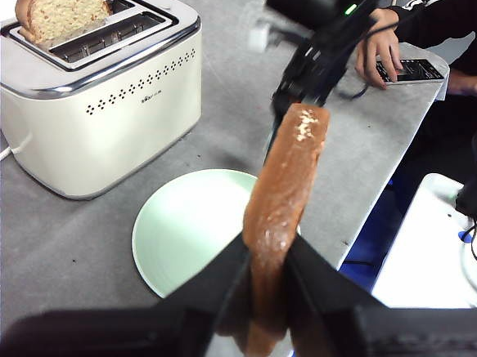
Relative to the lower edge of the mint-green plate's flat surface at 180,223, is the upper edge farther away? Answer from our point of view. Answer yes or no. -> yes
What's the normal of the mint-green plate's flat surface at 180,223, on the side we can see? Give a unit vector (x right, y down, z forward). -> x=0.13, y=-0.57, z=-0.81
